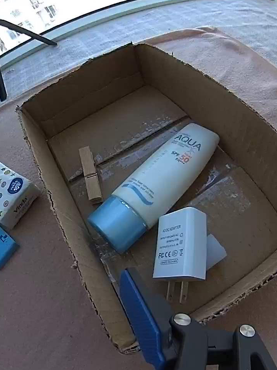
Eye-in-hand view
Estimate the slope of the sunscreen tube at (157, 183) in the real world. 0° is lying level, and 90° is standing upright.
4 degrees.
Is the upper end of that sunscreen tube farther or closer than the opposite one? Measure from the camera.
Farther.
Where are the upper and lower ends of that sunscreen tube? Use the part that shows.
(209, 127) and (102, 237)
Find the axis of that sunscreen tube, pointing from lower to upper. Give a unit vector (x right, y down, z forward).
[0.68, -0.65, 0.35]
